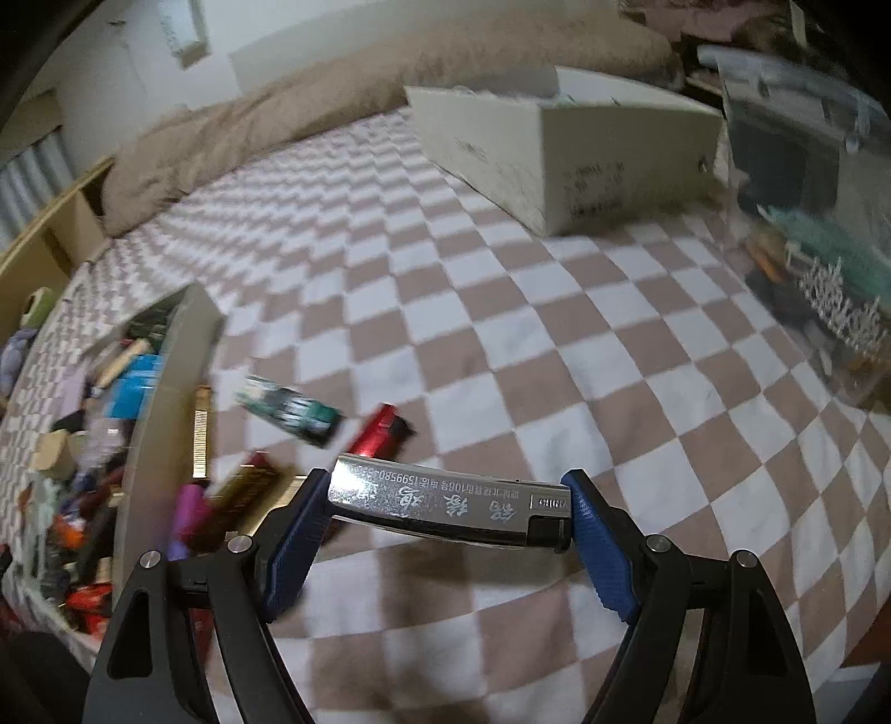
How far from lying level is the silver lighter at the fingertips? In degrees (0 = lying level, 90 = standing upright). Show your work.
Ends: left (329, 483); right (573, 520)
Axis, right to left (right, down, forward): (-0.98, -0.12, 0.13)
Up: (-0.16, -0.62, -0.77)
Result: 8 degrees
